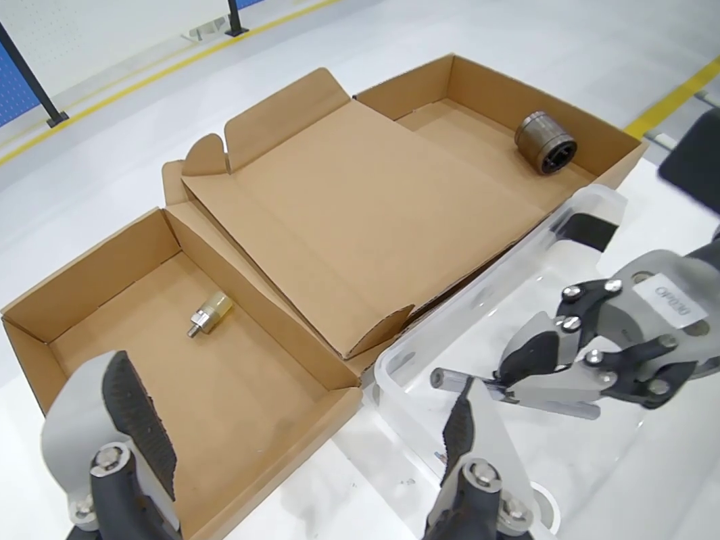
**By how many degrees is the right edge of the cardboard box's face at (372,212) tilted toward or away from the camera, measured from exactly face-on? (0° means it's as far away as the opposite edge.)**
away by 2 deg

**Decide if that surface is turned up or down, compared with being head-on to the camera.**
up

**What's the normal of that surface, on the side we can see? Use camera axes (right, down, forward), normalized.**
(0.01, -0.61, -0.79)

